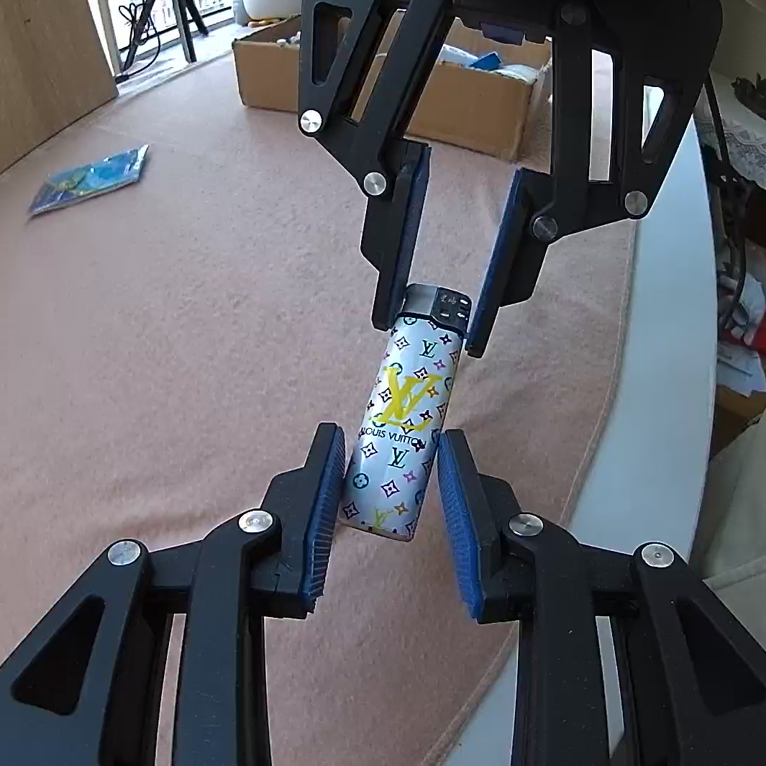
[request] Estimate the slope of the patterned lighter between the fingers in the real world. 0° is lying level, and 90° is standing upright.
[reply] 16°
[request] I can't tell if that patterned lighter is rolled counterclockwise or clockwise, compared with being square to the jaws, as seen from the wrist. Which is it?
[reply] CW
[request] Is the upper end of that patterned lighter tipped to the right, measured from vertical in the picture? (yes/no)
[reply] yes
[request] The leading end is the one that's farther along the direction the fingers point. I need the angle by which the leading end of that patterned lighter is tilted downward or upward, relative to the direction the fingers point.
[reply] up by 53°
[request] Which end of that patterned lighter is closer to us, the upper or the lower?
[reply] lower
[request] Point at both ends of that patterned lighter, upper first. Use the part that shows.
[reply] (439, 287) and (372, 532)
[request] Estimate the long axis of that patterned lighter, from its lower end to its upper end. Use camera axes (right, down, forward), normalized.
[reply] x=0.27, y=-0.93, z=0.24
